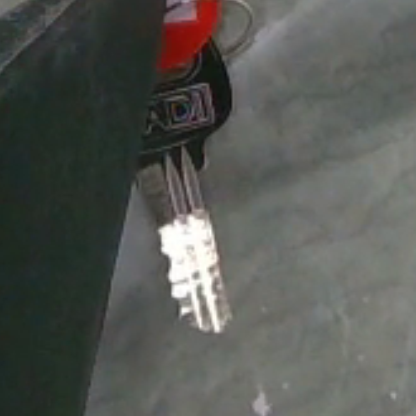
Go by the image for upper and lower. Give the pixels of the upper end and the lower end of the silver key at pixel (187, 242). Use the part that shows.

(162, 155) and (213, 334)

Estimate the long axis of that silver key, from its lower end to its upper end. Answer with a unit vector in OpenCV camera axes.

[-0.28, -0.88, -0.39]

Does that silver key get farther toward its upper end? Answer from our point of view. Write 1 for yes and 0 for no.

0

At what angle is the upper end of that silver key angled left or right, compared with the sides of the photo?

left by 16°

